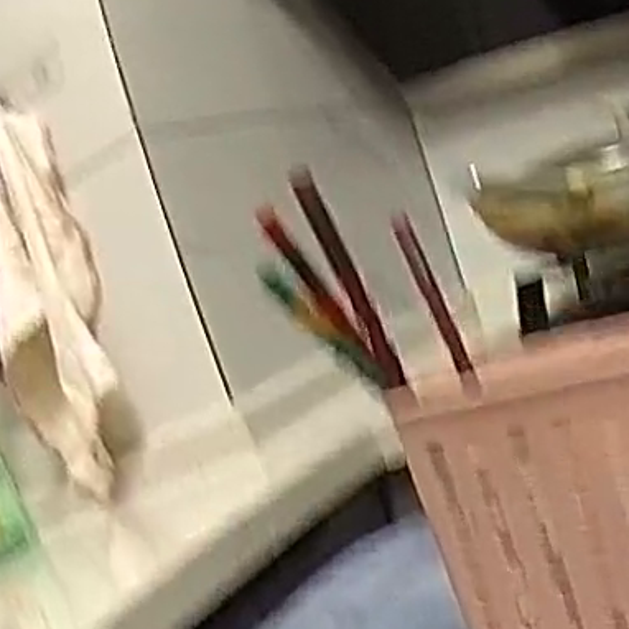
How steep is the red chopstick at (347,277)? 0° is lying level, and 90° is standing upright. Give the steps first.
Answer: Ends: upper (296,168); lower (400,387)
Axis, lower to upper (right, down, forward): x=-0.45, y=-0.89, z=0.00
Up: x=-0.34, y=-0.94, z=-0.05
Result: 83 deg.
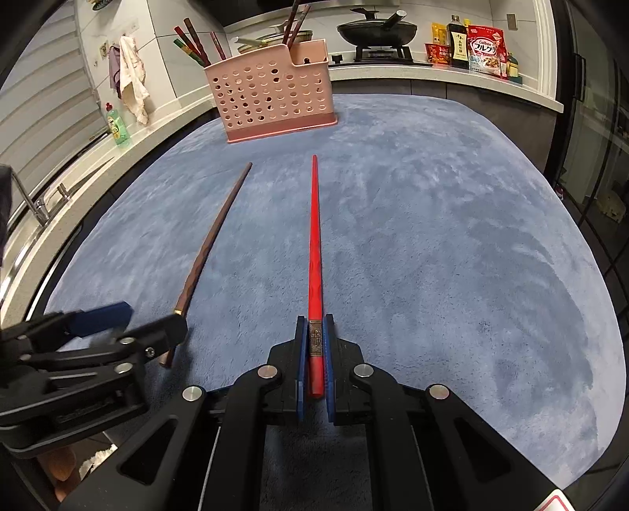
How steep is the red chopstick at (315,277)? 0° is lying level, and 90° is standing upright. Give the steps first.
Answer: Ends: upper (314,155); lower (315,398)
Axis, lower to upper (right, down, forward): x=0.00, y=-0.72, z=0.69
Up: x=-0.16, y=-0.65, z=-0.74
Result: 2 deg.
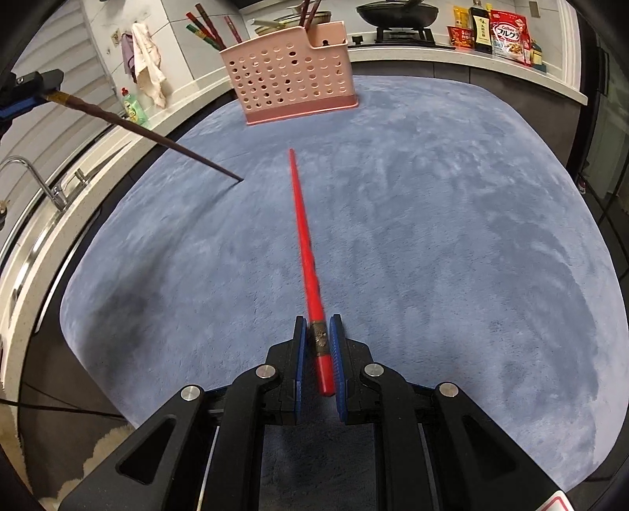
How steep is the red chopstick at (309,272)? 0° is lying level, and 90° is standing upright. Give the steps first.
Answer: Ends: lower (329,396); upper (291,148)
Axis, upper to lower (right, down, forward): x=0.13, y=0.76, z=-0.64
Up: x=-0.21, y=-0.59, z=-0.78
Result: 1 deg.
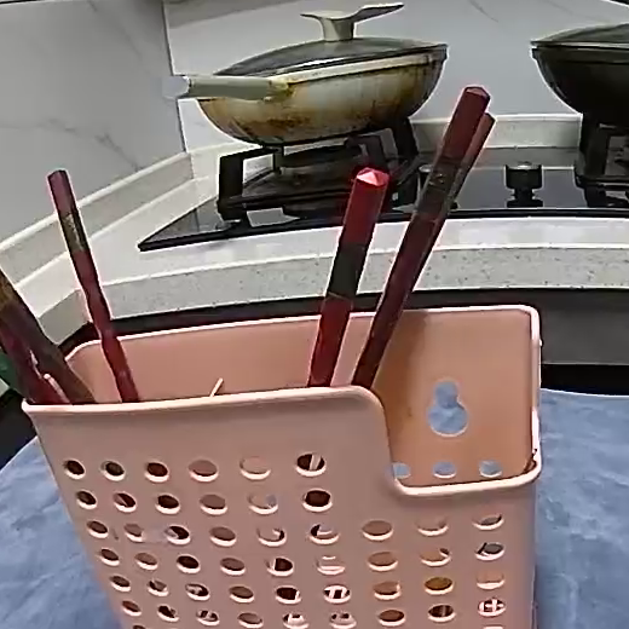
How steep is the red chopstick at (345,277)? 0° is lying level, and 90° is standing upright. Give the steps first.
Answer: Ends: upper (374,168); lower (318,388)
Axis, lower to upper (right, down, forward): x=0.14, y=-0.72, z=-0.68
Up: x=-0.15, y=-0.93, z=-0.35
Result: 62 deg.
